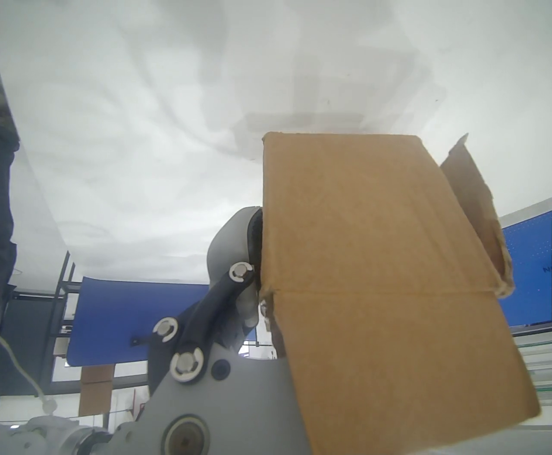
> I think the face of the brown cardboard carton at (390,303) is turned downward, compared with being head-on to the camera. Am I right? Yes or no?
no
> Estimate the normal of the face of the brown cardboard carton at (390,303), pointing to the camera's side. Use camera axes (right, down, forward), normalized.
(0.05, -0.52, -0.85)
